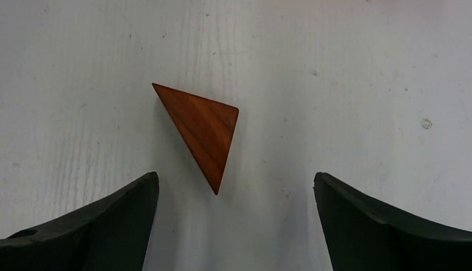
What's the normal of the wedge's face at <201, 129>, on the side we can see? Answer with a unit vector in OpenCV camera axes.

x=0.14, y=-0.08, z=-0.99

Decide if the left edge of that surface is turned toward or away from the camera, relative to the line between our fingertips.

Toward the camera

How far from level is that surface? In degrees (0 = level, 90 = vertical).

1 degree

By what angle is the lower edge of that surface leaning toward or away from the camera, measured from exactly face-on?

5 degrees toward the camera

